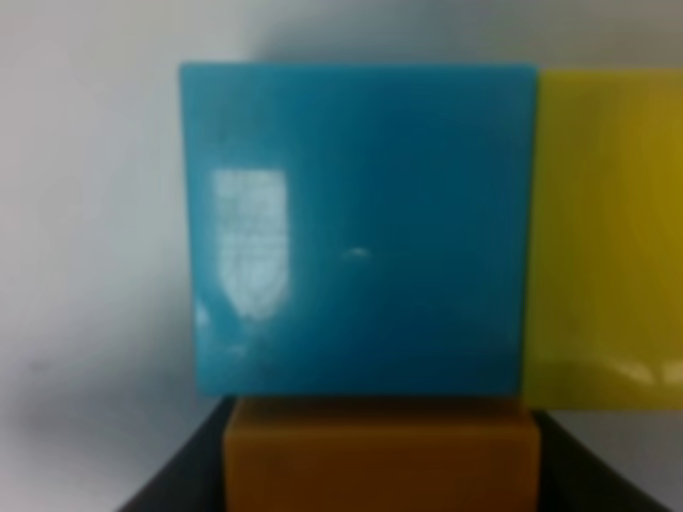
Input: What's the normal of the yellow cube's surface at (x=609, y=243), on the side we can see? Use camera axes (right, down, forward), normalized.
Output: x=-0.03, y=0.17, z=-0.99
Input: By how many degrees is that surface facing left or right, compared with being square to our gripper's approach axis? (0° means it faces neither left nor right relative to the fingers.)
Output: 3 deg left.
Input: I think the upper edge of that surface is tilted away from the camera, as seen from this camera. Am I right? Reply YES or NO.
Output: NO
